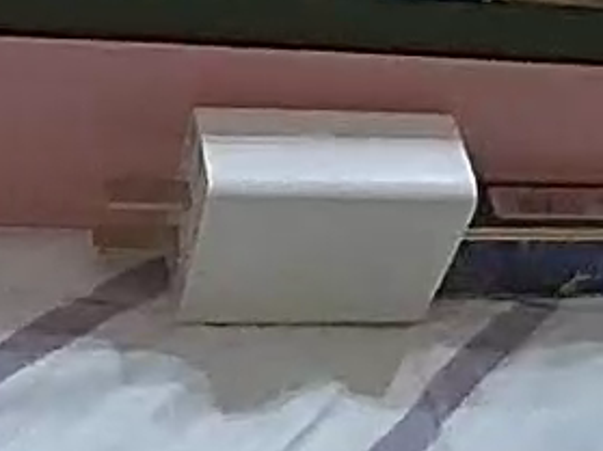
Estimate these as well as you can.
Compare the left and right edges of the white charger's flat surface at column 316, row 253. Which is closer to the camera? the left edge
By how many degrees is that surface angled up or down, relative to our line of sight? 46 degrees down
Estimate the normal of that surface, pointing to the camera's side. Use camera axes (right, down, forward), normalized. [0.19, 0.69, -0.70]
